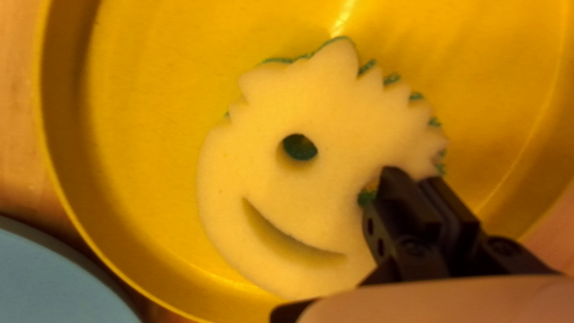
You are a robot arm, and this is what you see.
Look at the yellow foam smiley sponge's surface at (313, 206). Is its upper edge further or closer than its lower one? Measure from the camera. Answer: closer
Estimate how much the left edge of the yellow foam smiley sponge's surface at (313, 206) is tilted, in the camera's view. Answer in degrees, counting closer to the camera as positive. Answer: 3
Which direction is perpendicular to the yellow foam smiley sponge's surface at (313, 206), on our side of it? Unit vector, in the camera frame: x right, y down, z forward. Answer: x=-0.01, y=0.24, z=-0.97
